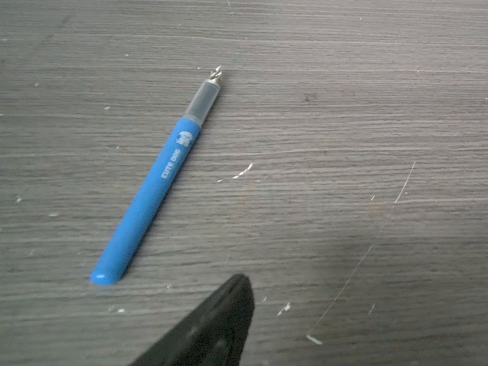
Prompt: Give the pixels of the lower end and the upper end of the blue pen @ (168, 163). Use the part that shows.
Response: (101, 285) and (221, 67)

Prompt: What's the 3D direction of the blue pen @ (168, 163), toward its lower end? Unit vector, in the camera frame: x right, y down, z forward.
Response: (-0.28, 0.89, -0.37)

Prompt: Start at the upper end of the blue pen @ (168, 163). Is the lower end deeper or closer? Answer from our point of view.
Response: Closer.

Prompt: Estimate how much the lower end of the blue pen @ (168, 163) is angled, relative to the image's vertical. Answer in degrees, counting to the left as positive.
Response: 29

